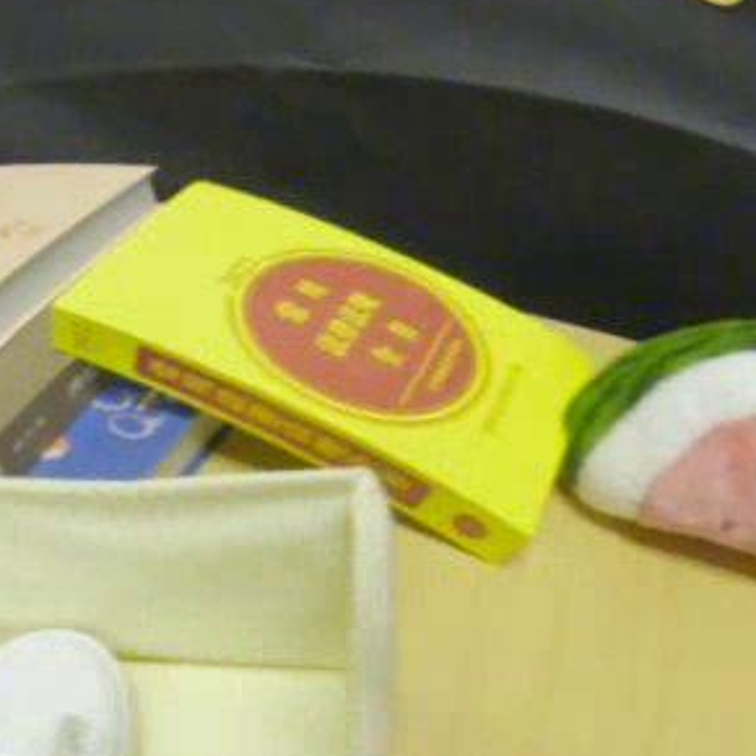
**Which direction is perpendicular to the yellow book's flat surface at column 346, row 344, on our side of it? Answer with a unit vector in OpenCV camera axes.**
[0.31, -0.63, -0.71]

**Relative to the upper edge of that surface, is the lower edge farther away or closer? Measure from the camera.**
Closer

